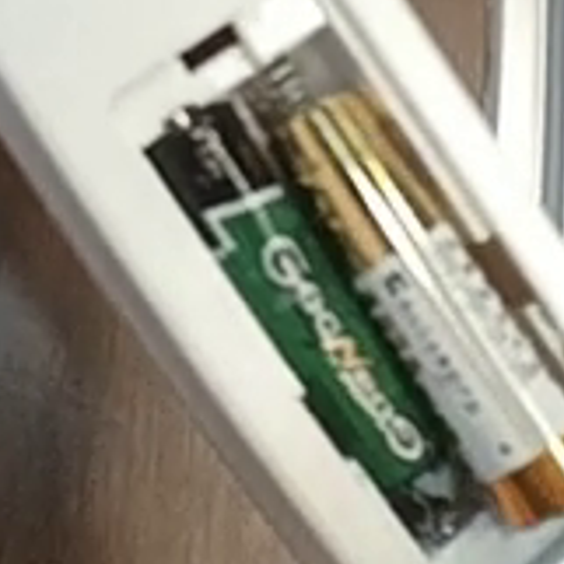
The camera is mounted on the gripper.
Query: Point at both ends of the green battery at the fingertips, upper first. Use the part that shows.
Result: <186, 111> and <454, 535>
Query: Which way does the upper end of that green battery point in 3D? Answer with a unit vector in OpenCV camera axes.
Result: x=-0.52, y=-0.85, z=-0.11
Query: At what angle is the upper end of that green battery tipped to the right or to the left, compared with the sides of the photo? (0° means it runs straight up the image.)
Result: 32 deg left
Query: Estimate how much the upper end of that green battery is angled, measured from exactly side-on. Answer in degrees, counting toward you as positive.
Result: 9
